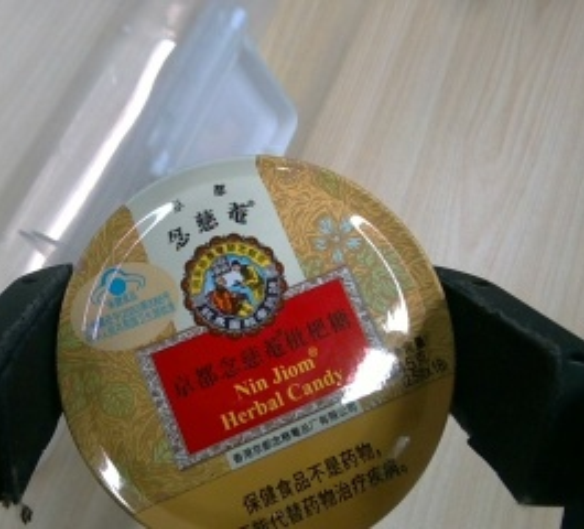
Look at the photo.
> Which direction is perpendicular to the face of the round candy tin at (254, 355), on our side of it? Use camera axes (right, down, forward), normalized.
x=0.22, y=-0.14, z=-0.96
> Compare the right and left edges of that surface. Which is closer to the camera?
Left.
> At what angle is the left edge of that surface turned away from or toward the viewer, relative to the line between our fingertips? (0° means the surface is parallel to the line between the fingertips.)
3 deg toward.
